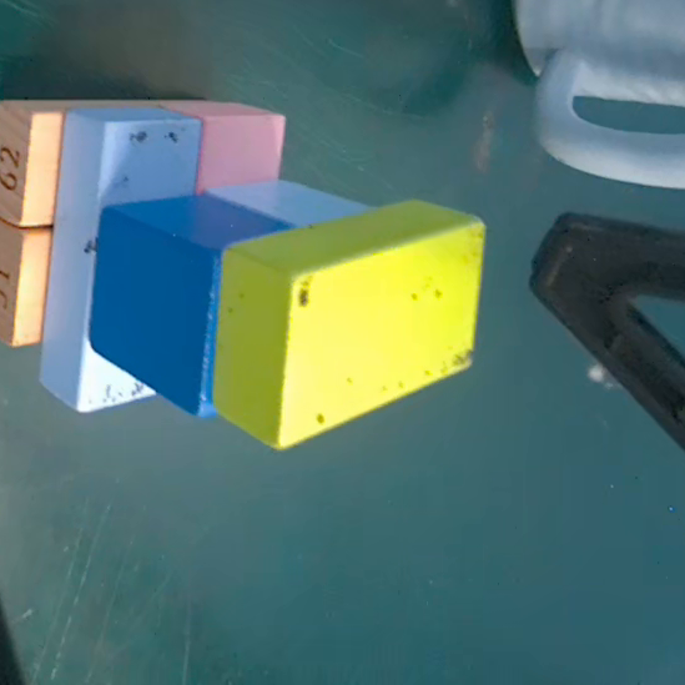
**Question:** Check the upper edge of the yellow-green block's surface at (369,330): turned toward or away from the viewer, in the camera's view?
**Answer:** Toward

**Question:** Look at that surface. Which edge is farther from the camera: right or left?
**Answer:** Right

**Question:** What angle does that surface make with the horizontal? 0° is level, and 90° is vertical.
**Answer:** 2°

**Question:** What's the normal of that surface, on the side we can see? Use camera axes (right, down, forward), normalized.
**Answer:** [0.81, 0.33, -0.49]

